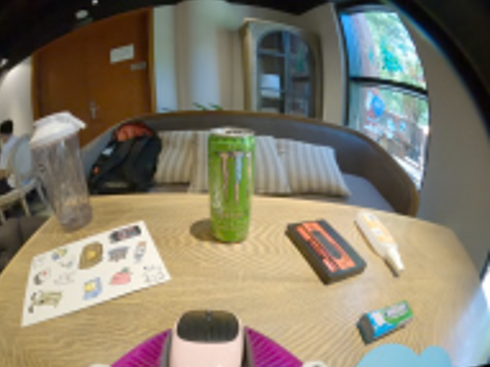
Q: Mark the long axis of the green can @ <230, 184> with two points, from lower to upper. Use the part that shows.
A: <230, 240> and <229, 129>
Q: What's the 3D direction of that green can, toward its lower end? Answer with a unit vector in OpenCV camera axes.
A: (-0.02, 0.94, 0.35)
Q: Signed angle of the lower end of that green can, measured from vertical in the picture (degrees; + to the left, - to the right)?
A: -1
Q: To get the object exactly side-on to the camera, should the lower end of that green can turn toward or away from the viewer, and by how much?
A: Turn it toward the viewer by 22 degrees.
